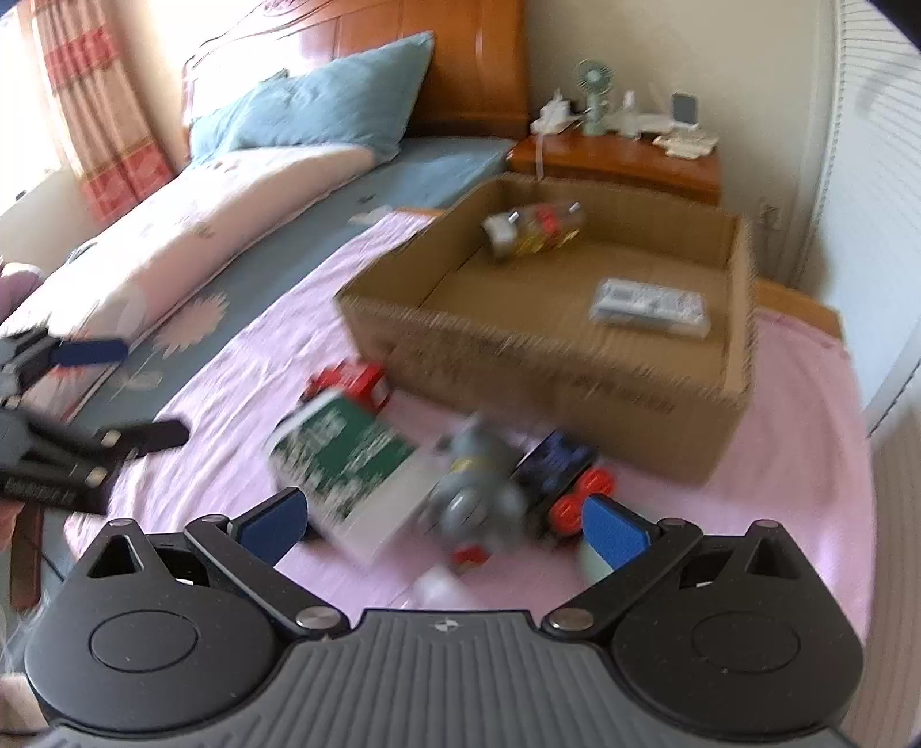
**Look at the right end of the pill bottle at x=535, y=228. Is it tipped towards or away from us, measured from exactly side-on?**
away from us

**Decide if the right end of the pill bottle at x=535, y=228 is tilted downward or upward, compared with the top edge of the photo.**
upward

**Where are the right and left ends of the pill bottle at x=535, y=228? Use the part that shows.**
x=584, y=216 and x=487, y=241

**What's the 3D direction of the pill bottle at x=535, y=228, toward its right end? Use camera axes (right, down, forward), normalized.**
[0.93, -0.34, 0.13]

